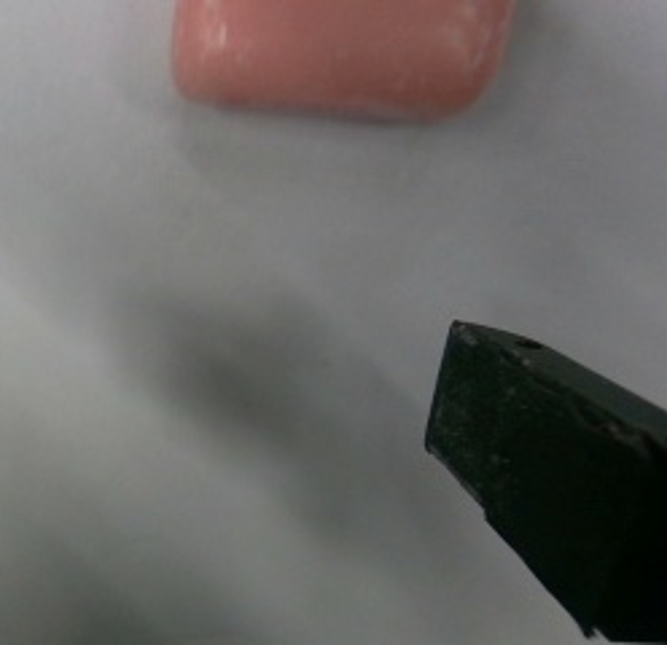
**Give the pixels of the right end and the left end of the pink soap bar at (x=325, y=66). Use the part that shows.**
(x=497, y=75) and (x=175, y=58)

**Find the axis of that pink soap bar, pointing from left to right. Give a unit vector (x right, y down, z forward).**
(0.98, 0.12, 0.17)

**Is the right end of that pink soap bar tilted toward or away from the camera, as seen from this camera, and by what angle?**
6 deg away

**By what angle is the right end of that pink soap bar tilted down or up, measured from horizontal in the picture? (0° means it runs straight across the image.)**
3 deg down

